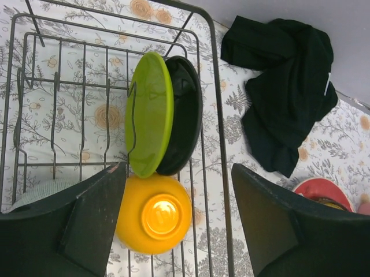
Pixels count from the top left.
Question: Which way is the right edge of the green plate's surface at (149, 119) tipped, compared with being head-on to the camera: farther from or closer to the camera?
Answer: Closer to the camera

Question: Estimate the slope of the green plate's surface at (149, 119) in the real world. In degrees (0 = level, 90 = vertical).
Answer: 79°

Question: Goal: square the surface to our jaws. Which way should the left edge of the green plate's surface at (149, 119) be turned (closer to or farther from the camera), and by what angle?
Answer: Turn it 56° closer to the camera

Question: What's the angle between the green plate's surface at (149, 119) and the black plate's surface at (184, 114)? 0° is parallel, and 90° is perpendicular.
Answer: 6°

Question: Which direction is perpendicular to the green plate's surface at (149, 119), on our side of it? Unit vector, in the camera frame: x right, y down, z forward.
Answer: [-0.82, -0.04, -0.56]

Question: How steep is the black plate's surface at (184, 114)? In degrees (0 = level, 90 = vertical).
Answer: 73°

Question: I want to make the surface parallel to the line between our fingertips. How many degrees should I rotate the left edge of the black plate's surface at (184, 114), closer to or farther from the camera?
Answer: Turn it 50° closer to the camera

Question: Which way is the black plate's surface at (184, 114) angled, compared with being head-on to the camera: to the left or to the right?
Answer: To the left

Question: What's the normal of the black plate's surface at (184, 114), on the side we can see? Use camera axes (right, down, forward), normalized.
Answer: [-0.76, -0.05, -0.65]

